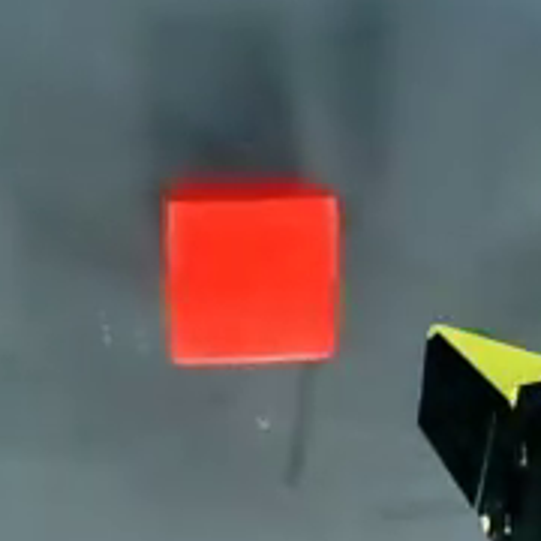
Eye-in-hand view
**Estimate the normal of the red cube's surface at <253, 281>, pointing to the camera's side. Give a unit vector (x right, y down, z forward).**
(0.13, 0.26, -0.96)

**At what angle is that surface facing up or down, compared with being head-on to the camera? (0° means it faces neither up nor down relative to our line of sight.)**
down by 16°

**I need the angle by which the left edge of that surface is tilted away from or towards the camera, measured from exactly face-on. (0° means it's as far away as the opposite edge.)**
towards the camera by 6°

